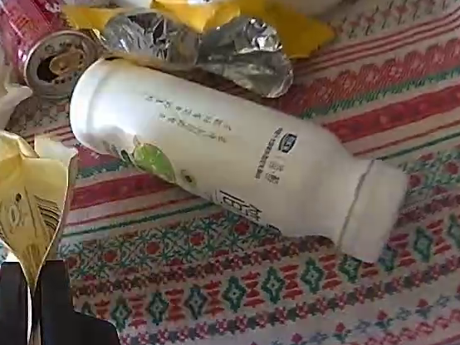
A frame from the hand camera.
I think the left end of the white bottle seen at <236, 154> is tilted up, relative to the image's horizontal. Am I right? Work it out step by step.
Ends: left <74, 90>; right <394, 223>
Result: Yes.
